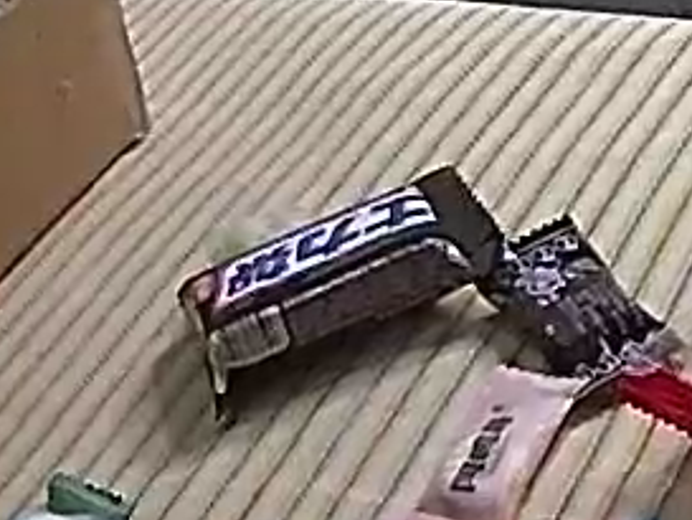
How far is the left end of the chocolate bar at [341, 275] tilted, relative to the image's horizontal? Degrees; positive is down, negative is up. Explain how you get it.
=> Ends: left [193, 339]; right [492, 212]
Result: 23
